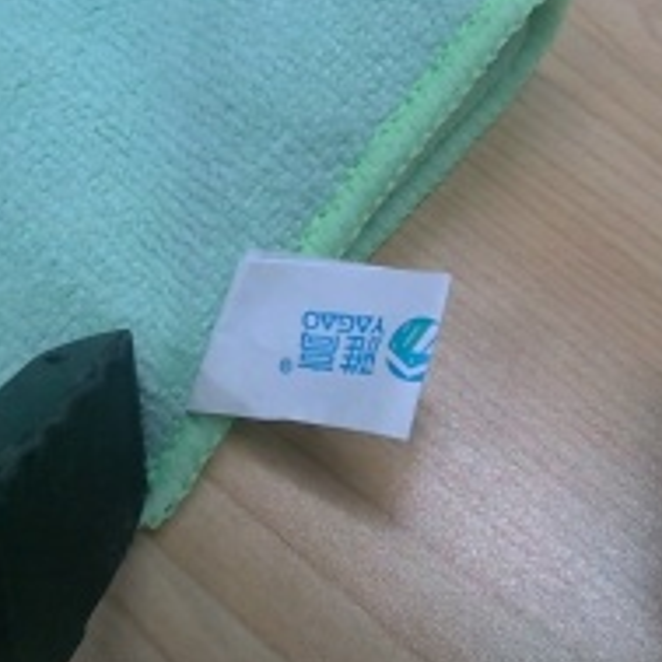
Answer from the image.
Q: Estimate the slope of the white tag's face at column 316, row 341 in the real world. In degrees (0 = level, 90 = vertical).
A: 19°.
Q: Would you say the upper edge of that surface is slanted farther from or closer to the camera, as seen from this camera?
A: Farther.
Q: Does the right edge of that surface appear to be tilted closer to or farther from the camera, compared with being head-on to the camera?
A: Closer.
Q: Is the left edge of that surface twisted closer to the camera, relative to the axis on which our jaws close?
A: No.
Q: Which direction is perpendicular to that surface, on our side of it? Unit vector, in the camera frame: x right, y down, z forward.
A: x=-0.31, y=-0.21, z=-0.93
